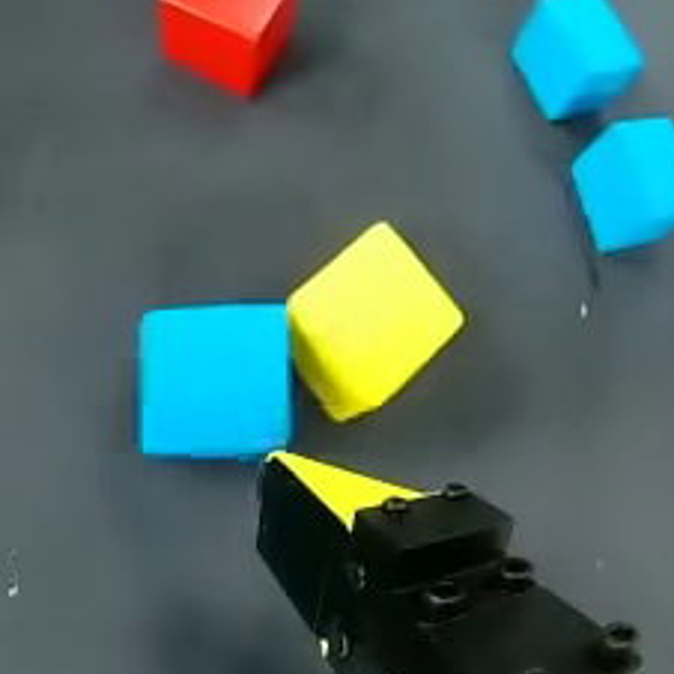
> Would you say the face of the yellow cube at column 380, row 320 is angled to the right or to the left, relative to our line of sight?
To the right
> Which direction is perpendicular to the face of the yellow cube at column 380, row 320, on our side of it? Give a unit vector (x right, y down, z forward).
[0.23, -0.19, -0.95]
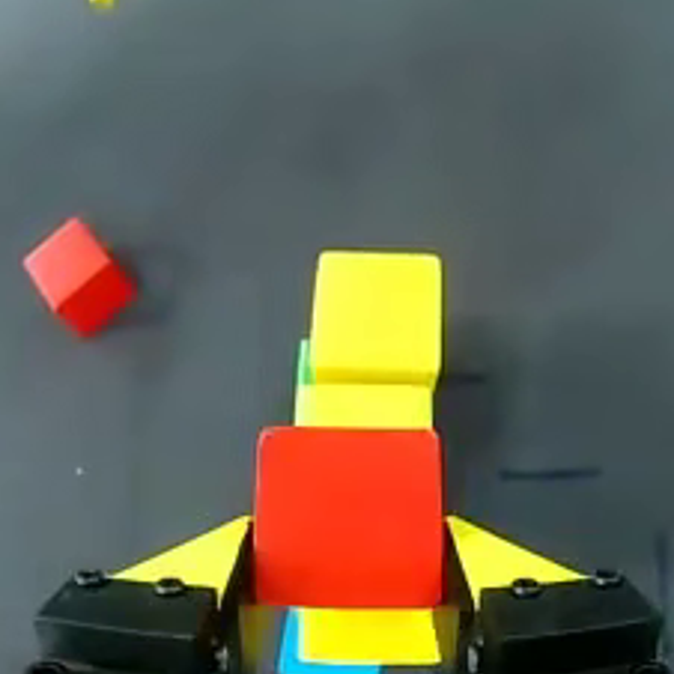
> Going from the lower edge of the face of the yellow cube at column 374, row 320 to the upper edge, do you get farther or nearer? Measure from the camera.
Farther
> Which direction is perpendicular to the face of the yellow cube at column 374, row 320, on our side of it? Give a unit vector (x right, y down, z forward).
[-0.10, -0.37, -0.92]
